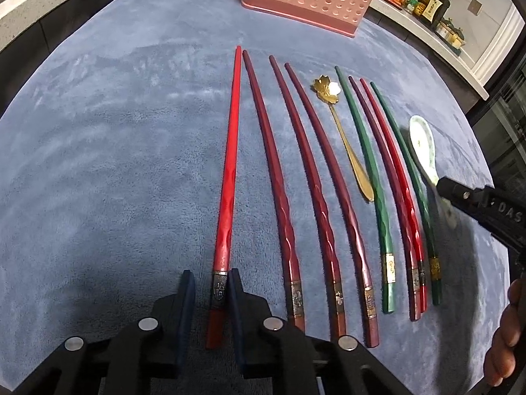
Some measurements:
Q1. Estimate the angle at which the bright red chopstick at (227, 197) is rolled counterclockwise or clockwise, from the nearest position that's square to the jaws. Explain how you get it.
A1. Ends: upper (238, 45); lower (212, 349)
Axis, lower to upper (right, down, forward): [0.02, -0.90, 0.44]
Fingers: [-0.22, -0.20, 0.95]
Result: clockwise by 7°

